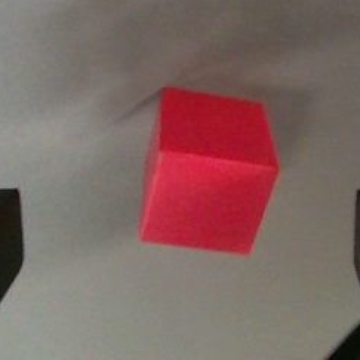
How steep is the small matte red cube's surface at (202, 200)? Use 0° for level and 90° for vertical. 4°
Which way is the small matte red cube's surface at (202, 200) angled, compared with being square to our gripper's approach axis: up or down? down
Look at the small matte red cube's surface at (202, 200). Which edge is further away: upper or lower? lower
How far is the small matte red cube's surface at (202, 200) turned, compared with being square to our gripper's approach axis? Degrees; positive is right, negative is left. 2
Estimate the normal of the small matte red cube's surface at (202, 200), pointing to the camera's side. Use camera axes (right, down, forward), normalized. [-0.03, 0.60, -0.80]
